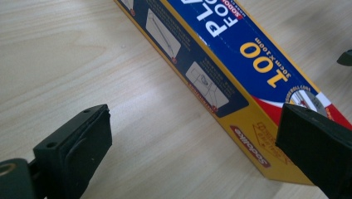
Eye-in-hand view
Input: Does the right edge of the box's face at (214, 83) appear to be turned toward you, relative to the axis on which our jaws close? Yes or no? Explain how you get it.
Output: Normal (right, down, forward): (-0.71, 0.56, -0.44)
Line between the fingertips: (1.00, 0.00, 0.00)
Result: Yes.
